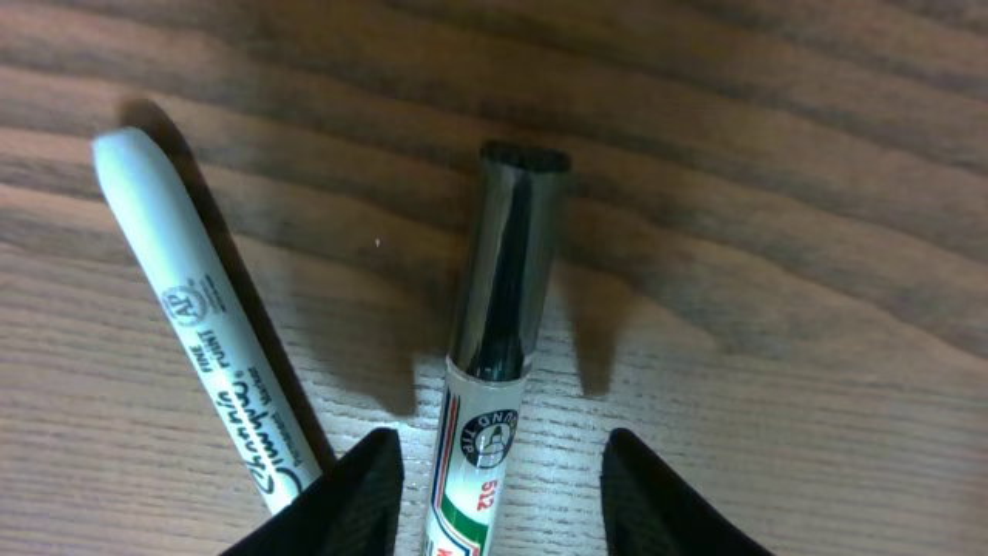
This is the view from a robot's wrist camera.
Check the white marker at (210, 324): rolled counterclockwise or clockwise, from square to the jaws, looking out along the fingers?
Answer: CCW.
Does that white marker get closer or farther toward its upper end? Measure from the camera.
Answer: Closer.
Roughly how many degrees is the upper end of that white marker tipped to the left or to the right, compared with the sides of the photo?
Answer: 27 degrees left.
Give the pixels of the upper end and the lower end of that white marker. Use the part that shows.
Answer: (113, 131) and (298, 498)
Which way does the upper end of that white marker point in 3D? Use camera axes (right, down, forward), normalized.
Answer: x=-0.26, y=-0.91, z=-0.33
